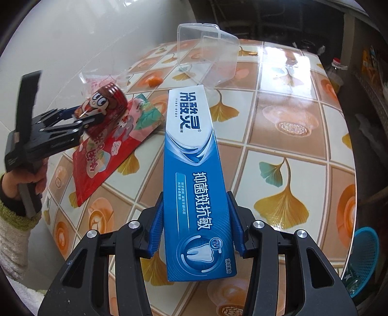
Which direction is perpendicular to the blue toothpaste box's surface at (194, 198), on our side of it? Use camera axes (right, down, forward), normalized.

[-0.09, -0.53, -0.84]

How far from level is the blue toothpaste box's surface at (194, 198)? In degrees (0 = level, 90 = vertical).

12 deg.

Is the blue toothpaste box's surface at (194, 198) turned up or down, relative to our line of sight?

Up.

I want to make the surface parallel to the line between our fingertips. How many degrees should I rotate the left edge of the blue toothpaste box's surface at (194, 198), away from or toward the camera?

Turn it 4 deg toward the camera.

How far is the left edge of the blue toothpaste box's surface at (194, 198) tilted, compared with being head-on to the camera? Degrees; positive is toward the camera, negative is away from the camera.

-6

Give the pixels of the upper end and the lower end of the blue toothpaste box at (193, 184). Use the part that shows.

(186, 86) and (202, 280)

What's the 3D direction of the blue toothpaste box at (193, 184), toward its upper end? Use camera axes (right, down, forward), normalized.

[-0.07, -0.84, 0.54]

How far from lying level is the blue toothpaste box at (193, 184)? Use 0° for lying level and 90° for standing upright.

1 deg.

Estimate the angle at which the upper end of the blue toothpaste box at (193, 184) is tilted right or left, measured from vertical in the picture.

5 deg left.

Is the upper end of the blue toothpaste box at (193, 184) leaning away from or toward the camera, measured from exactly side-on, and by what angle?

36 deg away.

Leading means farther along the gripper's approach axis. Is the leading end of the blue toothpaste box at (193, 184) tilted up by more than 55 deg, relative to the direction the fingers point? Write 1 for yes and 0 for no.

0

